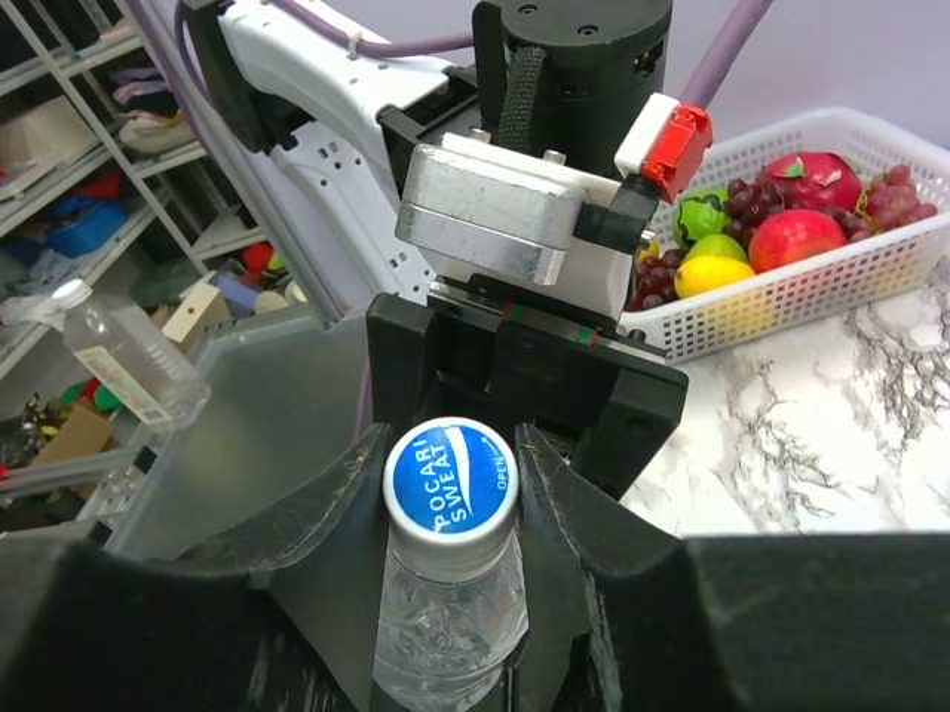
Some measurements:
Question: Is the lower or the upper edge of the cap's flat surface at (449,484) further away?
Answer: The upper edge

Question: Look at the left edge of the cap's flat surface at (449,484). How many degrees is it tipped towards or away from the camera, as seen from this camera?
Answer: 4° away from the camera

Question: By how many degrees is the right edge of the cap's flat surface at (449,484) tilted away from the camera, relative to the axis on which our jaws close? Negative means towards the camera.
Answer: -1

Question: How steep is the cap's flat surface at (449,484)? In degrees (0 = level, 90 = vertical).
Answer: 22°

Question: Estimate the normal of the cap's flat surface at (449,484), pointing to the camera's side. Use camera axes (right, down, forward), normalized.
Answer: [-0.03, -0.58, -0.81]

